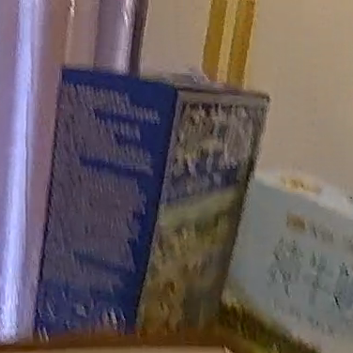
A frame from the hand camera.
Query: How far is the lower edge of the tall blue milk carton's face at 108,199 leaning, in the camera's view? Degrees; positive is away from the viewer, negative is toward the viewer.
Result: 10
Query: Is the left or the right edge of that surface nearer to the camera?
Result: right
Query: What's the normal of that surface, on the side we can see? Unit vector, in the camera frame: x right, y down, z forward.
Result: (-0.37, 0.11, -0.92)
